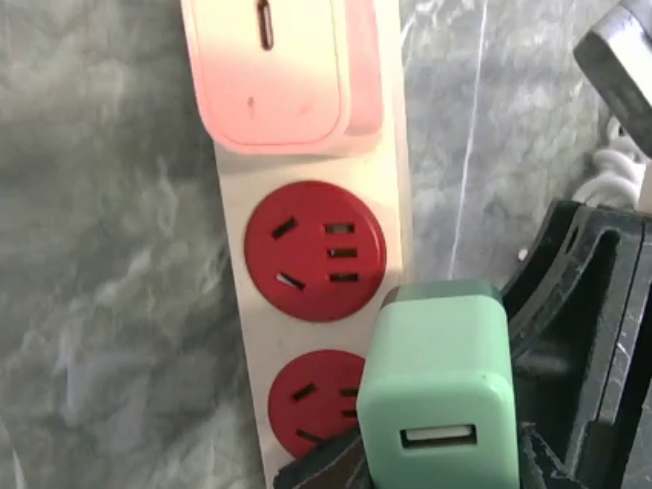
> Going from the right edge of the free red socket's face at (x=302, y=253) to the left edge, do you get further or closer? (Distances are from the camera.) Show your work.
Normal (right, down, forward): [-0.26, 0.19, -0.95]
Result: Further.
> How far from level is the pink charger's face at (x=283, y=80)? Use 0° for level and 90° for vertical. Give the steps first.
Normal (right, down, forward): [-0.28, 0.09, -0.96]
Up: [0.66, 0.03, -0.75]
Result: 57°.
